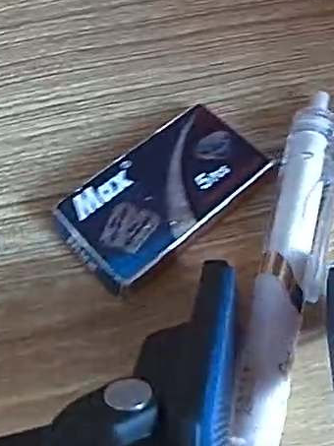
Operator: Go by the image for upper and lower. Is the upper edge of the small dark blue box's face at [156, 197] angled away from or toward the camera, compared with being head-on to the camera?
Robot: away
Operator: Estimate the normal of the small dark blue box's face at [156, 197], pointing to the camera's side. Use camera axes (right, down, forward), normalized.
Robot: (-0.06, -0.48, -0.87)
